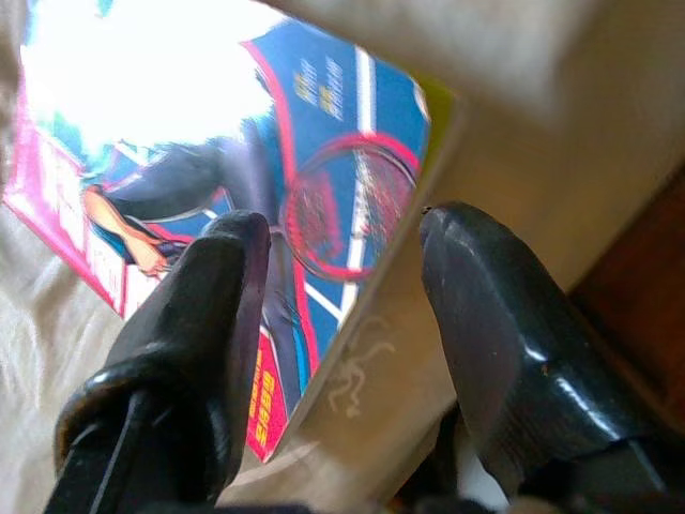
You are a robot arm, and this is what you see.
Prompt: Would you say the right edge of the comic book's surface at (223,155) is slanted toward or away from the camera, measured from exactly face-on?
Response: toward

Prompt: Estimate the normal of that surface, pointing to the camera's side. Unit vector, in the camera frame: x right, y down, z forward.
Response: [-0.46, 0.18, -0.87]

